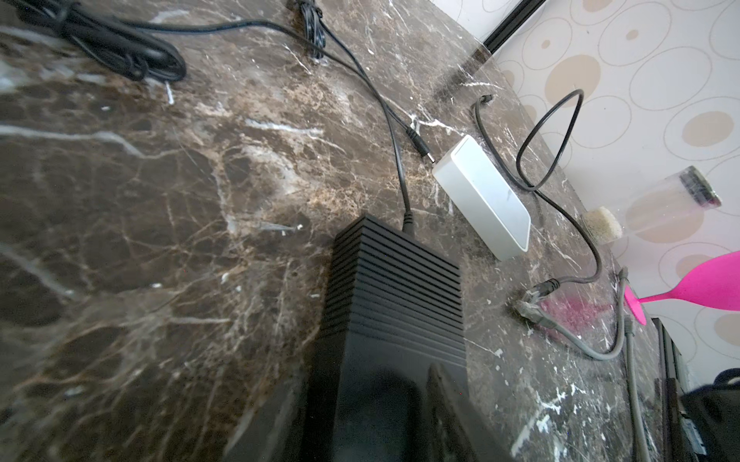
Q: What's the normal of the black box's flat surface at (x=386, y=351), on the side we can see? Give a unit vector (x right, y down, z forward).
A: [0.57, -0.43, -0.70]
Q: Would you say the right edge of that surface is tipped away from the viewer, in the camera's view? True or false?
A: true
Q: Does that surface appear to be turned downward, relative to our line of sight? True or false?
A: false
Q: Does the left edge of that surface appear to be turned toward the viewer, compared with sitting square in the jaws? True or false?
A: true
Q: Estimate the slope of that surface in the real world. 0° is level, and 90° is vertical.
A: 1 degree
